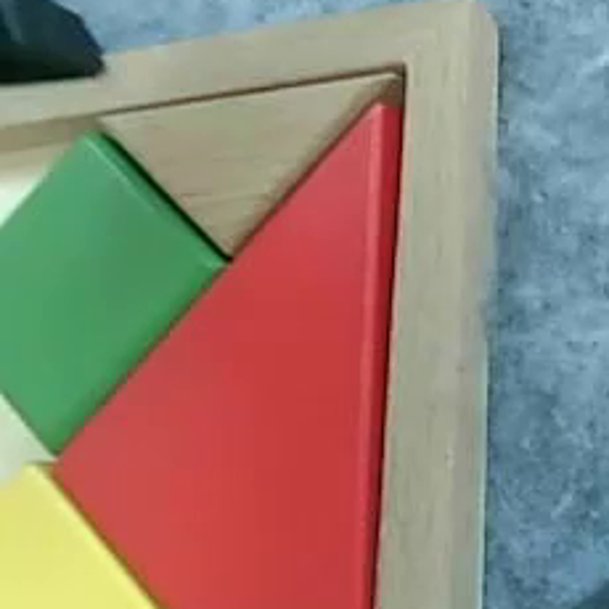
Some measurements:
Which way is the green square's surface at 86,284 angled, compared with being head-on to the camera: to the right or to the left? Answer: to the left
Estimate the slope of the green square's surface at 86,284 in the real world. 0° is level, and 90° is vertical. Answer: 1 deg
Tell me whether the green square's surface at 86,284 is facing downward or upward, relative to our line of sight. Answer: upward
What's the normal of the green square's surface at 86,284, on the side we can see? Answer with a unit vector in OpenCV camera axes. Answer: [-0.58, -0.25, -0.78]
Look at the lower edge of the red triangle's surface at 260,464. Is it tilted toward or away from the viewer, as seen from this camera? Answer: toward the viewer
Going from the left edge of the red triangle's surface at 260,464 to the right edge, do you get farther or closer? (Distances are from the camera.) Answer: closer
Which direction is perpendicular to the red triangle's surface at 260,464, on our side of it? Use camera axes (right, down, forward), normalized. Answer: [-0.58, -0.24, -0.78]
